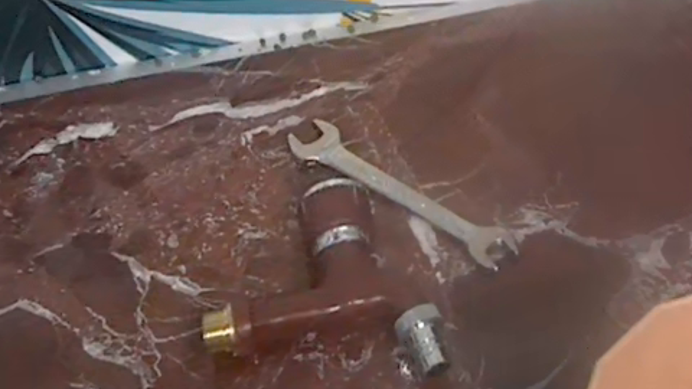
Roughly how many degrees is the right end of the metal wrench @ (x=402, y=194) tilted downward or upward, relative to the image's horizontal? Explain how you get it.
Ends: right (x=510, y=259); left (x=293, y=129)
Result: 31° down
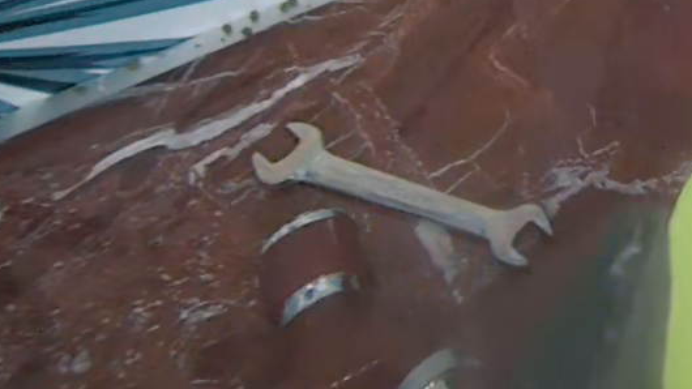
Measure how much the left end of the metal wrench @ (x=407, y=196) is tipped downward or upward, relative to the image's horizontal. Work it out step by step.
Ends: left (x=258, y=145); right (x=547, y=245)
Result: 19° up
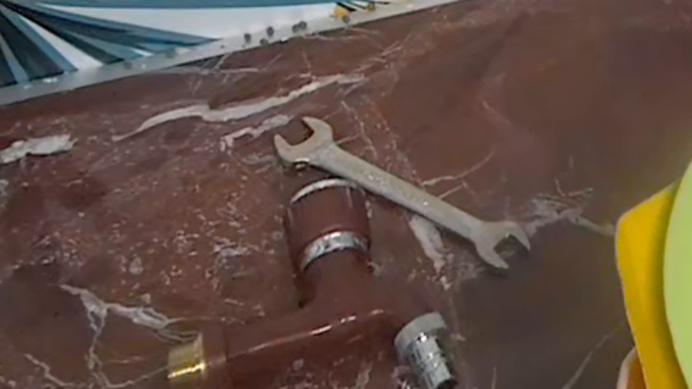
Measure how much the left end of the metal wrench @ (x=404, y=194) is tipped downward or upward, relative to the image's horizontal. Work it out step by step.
Ends: left (x=281, y=131); right (x=524, y=257)
Result: 27° up
